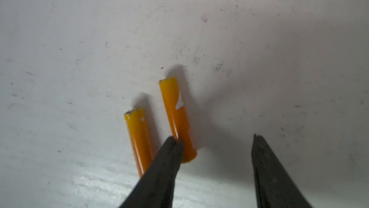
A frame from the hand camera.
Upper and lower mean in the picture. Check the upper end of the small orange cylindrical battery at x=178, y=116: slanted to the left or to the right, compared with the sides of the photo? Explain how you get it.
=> Ends: upper x=165, y=78; lower x=193, y=159
Result: Left
